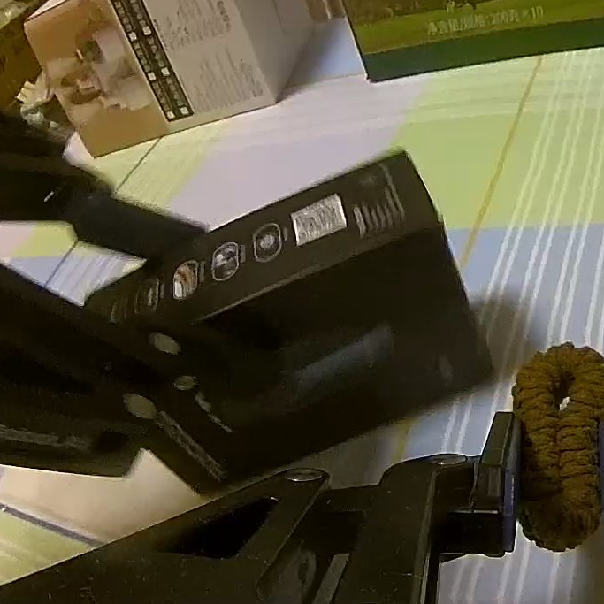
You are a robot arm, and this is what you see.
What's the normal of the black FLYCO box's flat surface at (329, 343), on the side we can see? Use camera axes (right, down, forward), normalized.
x=0.13, y=0.62, z=-0.78
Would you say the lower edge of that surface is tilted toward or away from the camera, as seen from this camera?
away
